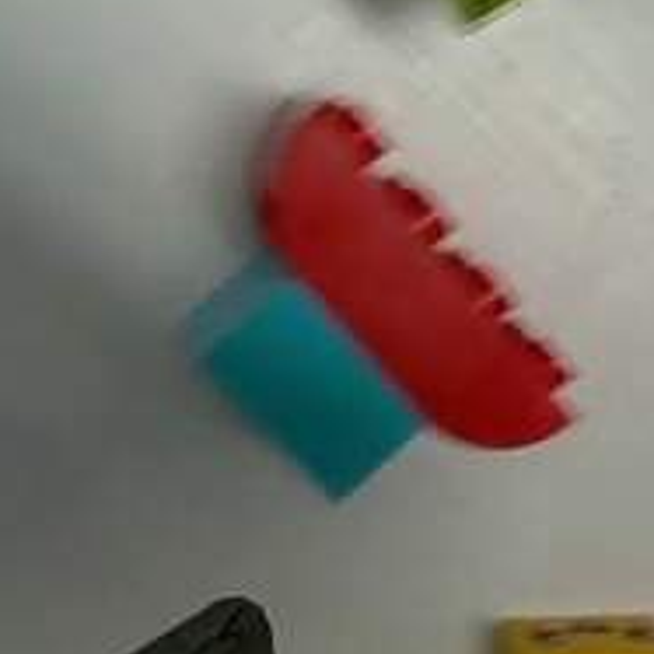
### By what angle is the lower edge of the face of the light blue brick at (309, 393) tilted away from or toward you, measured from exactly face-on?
14 degrees away from me

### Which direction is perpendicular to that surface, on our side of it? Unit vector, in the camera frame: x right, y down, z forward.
[0.13, 0.20, -0.97]

